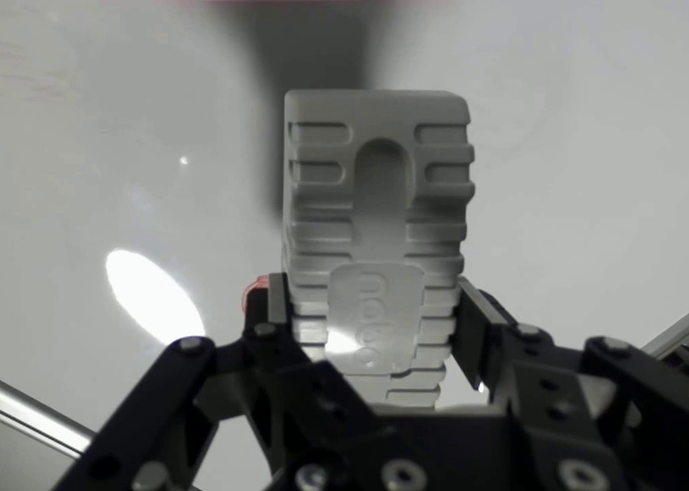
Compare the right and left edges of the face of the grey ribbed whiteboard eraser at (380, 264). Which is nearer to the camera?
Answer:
The left edge
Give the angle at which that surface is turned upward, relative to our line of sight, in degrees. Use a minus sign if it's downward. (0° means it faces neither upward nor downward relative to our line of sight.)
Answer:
-18
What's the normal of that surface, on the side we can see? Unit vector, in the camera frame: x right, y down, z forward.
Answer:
x=0.20, y=0.26, z=-0.95
